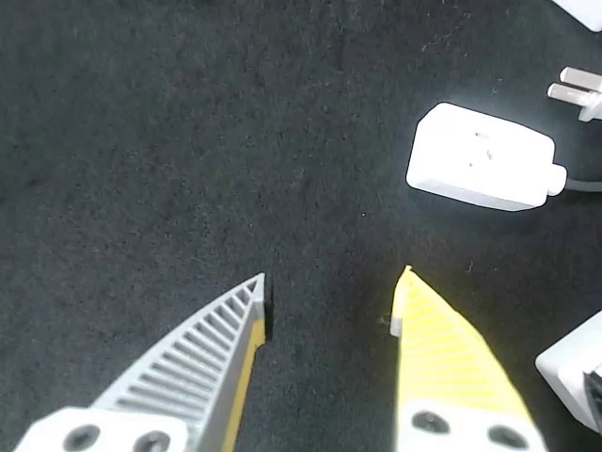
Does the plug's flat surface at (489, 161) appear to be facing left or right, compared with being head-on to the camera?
right
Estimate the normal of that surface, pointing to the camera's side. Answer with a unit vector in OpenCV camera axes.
(0.14, -0.05, -0.99)
